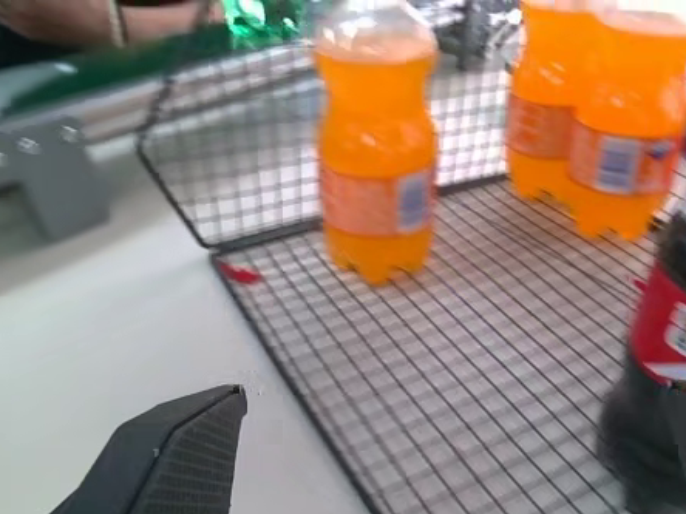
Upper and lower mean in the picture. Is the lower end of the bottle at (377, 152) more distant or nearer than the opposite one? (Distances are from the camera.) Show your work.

Ends: lower (378, 284); upper (376, 0)
Axis, upper to lower (right, down, forward): (0.03, 0.89, 0.45)
Result: More distant.

